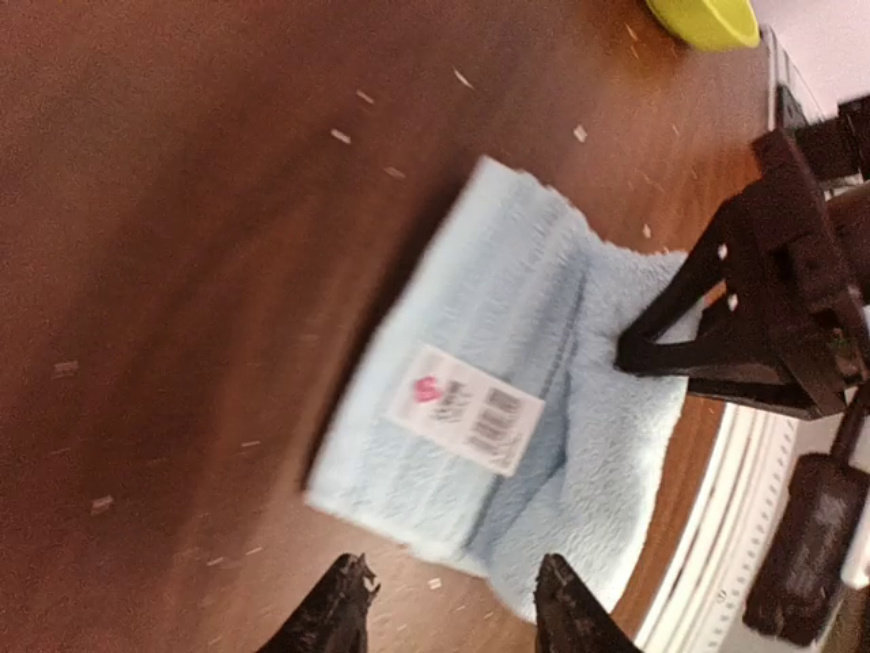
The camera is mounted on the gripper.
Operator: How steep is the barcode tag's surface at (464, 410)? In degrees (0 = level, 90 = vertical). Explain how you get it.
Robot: Normal (right, down, forward): (0.29, -0.08, -0.95)
Up: (0.40, -0.06, -0.91)
Result: 7°
